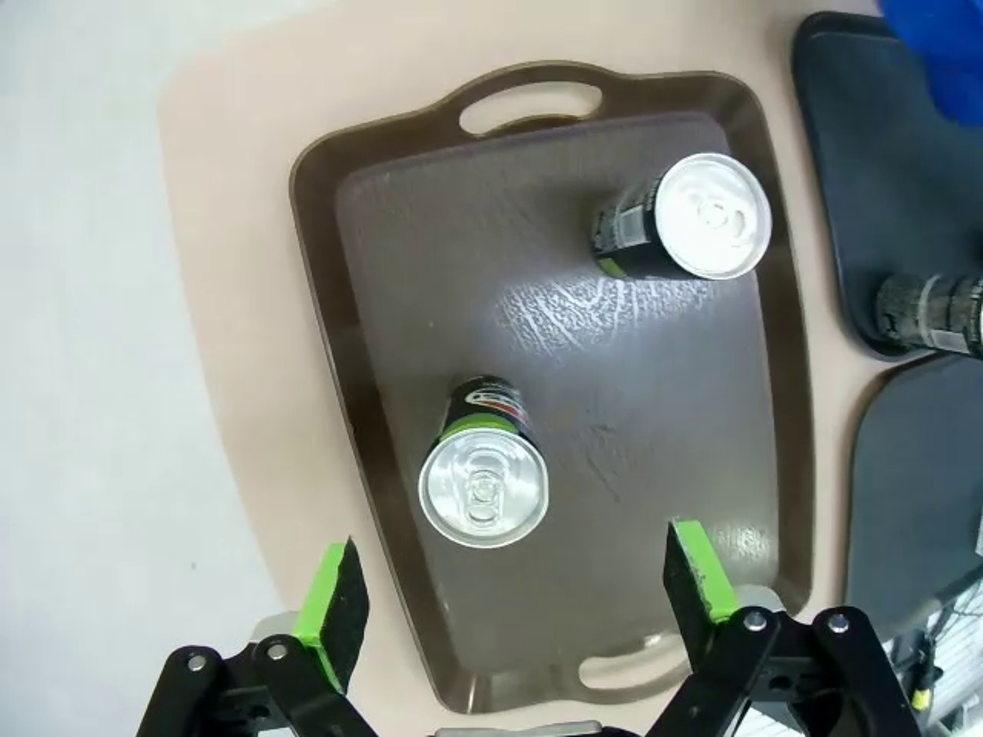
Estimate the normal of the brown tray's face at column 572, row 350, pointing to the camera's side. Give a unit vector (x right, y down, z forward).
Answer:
(0.06, 0.16, -0.98)
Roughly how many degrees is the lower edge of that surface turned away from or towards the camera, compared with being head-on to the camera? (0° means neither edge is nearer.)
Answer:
Away from the camera by 8°
